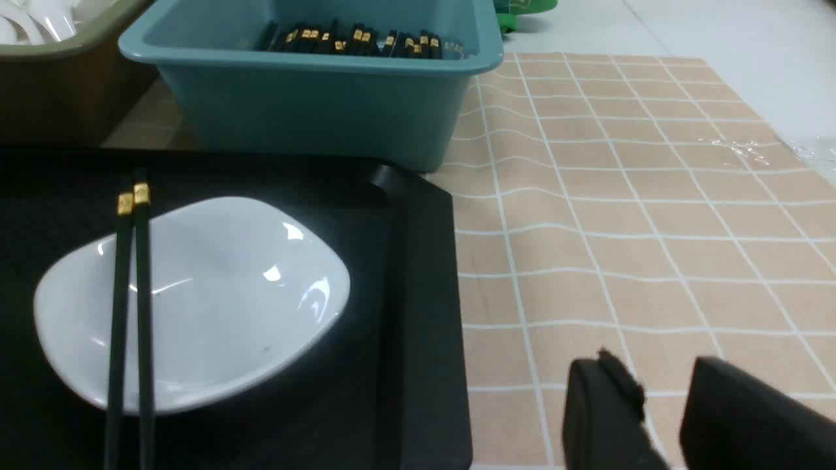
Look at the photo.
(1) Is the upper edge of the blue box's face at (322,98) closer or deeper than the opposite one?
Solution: closer
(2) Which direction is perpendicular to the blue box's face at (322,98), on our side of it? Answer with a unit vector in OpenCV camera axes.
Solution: [-0.01, 0.85, -0.52]
